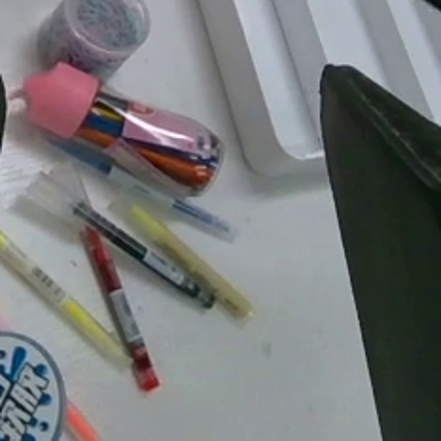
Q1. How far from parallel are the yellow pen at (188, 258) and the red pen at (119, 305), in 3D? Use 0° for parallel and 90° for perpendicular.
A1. 30°

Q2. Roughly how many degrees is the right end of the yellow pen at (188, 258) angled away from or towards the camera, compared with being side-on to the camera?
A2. away by 15°

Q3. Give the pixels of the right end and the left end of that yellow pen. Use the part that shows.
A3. (252, 314) and (126, 204)

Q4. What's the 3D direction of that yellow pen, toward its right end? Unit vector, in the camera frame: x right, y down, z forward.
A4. x=0.74, y=0.62, z=0.26

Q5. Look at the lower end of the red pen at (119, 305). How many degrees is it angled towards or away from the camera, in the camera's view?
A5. 0°

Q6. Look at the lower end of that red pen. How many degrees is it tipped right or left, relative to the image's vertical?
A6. right by 21°

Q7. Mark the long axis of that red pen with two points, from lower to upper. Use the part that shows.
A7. (152, 389) and (88, 226)

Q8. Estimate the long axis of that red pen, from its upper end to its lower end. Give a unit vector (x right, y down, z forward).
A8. x=0.42, y=0.91, z=-0.04

